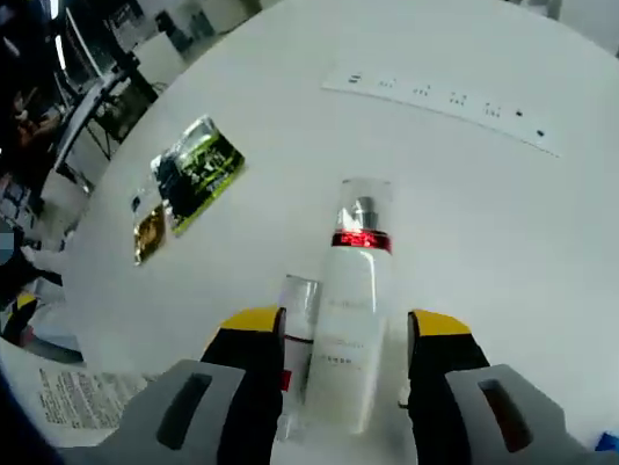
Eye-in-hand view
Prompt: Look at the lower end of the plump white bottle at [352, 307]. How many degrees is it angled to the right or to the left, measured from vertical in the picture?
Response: To the left by 8°.

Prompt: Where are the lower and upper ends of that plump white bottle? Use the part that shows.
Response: [333, 431] and [367, 179]

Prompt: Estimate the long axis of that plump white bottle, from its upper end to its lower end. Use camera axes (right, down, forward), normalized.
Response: (-0.18, 0.95, -0.27)

